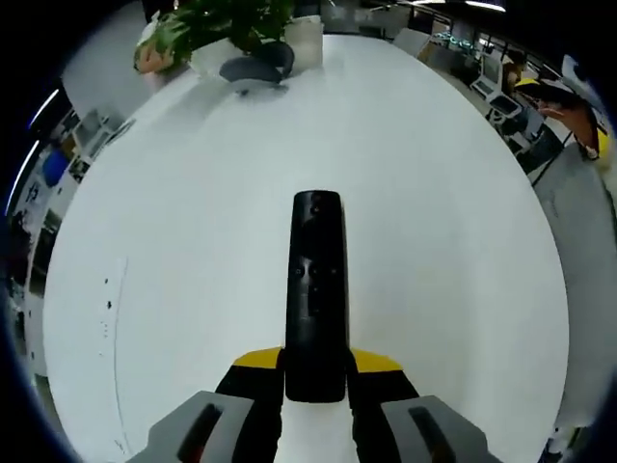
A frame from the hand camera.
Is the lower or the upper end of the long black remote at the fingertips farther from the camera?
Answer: the upper end
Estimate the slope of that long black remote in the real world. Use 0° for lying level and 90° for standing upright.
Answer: 2 degrees
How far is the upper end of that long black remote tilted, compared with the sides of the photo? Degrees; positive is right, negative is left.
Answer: 1
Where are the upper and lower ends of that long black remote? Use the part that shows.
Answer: (317,190) and (315,402)
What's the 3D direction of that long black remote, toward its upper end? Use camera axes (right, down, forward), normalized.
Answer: [0.03, -0.88, 0.48]
